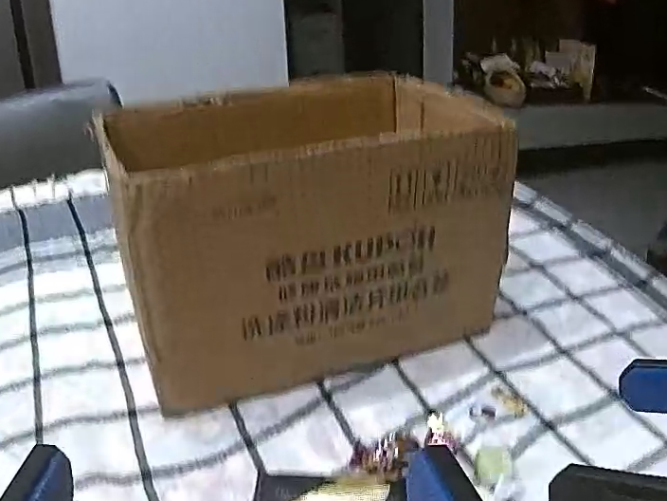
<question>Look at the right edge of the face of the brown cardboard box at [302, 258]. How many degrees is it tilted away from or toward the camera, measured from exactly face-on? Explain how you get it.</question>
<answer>Normal (right, down, forward): (0.40, 0.45, -0.79)
Result: 24 deg away</answer>
